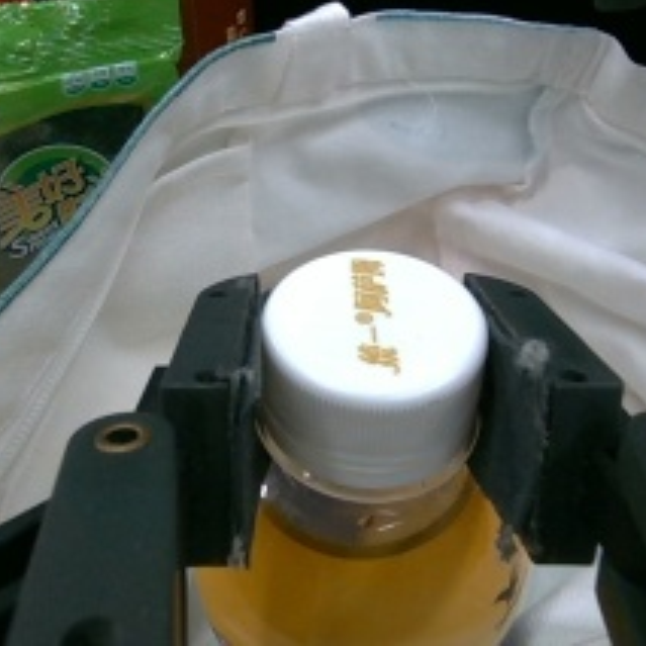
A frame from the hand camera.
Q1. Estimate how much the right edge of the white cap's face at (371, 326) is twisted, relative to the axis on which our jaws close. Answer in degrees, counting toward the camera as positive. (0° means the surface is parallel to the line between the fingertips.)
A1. -1

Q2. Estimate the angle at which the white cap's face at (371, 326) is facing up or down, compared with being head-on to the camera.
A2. 48° up

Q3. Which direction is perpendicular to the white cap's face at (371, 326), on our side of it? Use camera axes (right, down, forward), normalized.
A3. (0.03, -0.74, -0.67)

